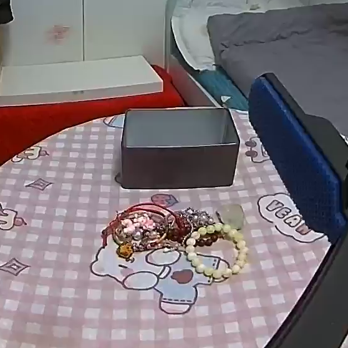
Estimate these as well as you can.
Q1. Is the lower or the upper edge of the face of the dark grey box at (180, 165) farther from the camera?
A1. Lower.

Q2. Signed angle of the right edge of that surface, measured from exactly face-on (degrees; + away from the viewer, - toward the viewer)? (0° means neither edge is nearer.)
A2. 5

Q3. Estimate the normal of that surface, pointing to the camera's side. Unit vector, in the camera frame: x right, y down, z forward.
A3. (0.05, 0.62, -0.78)

